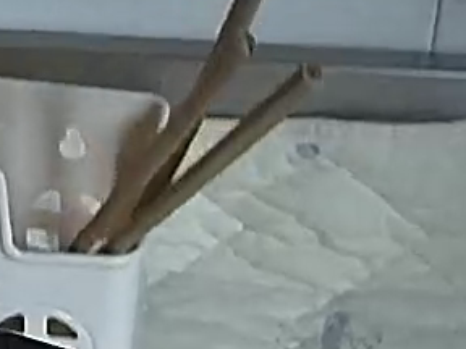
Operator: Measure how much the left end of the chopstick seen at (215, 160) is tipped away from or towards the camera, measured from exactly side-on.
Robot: 49° away
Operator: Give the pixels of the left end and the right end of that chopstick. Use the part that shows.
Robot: (108, 250) and (320, 67)
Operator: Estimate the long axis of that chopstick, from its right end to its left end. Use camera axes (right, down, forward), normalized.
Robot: [-0.53, 0.43, 0.73]
